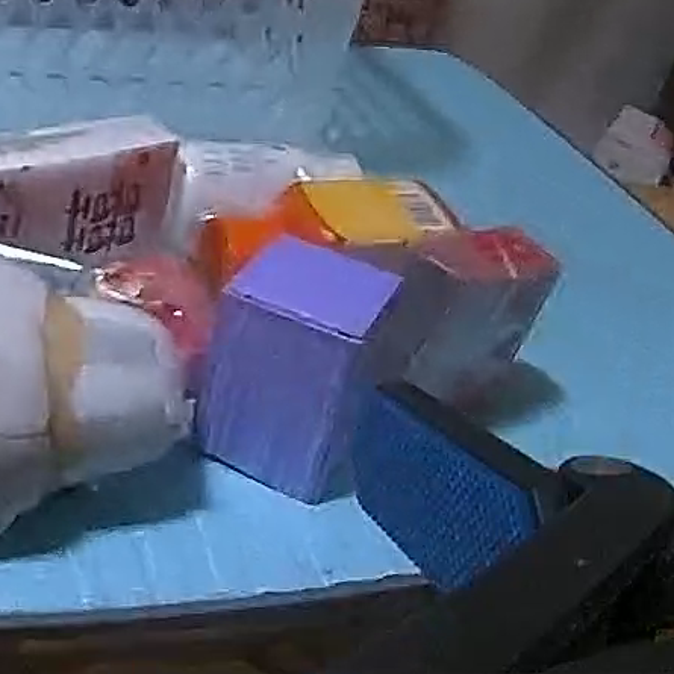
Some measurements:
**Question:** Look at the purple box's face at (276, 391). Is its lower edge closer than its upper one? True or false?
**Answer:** False

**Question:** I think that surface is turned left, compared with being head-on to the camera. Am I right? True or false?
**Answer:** True

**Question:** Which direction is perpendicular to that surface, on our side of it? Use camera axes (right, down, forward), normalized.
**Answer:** x=-0.31, y=0.45, z=-0.84

